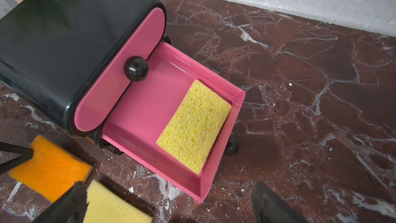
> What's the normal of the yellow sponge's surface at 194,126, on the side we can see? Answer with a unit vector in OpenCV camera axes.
(0.32, -0.21, -0.92)
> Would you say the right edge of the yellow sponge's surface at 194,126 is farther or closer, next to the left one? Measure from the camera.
Farther.
